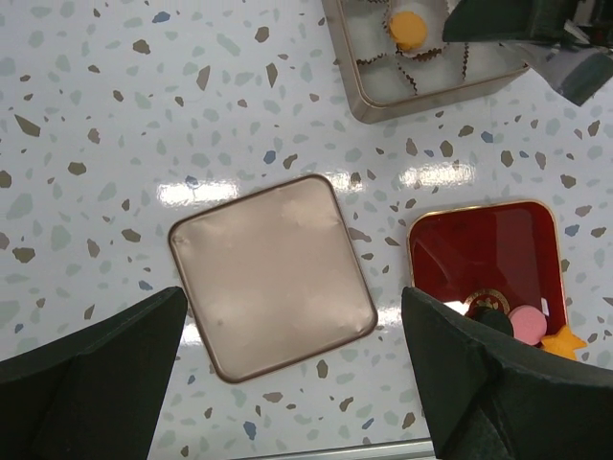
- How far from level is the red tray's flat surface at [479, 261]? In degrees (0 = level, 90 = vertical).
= 1 degree
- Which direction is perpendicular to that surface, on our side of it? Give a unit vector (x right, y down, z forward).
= (0.04, 0.00, -1.00)
